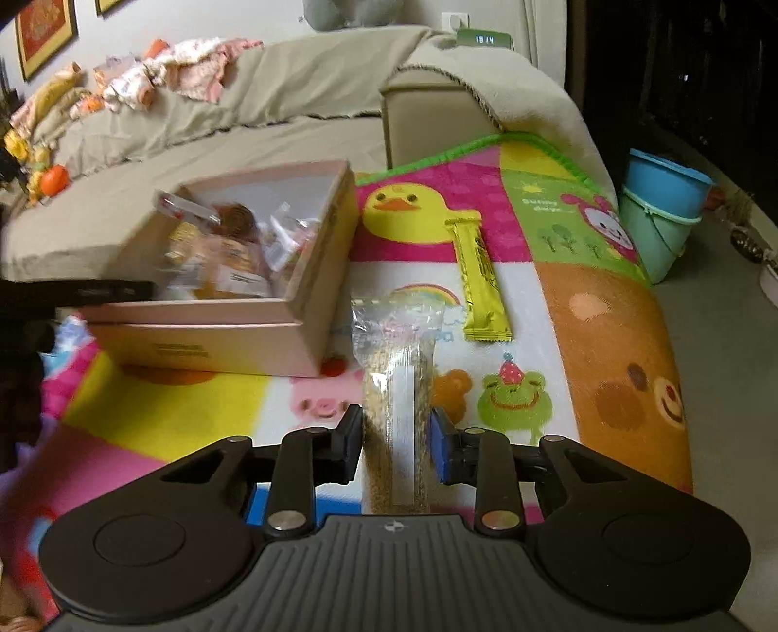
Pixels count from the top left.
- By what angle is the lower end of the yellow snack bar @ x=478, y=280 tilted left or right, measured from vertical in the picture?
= right by 12°
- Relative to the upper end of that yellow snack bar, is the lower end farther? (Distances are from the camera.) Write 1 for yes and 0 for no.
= 0
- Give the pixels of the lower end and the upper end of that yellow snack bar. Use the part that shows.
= x=490, y=344 and x=463, y=215
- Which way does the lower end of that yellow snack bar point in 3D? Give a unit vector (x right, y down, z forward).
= (-0.02, 0.76, -0.65)
